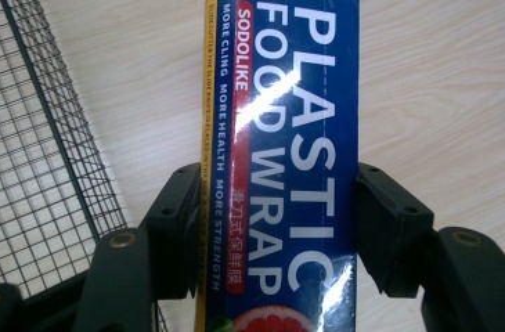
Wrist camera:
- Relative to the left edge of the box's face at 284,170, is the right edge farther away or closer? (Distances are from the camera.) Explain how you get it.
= Normal (right, down, forward): [0.18, -0.11, -0.98]
Result: farther away
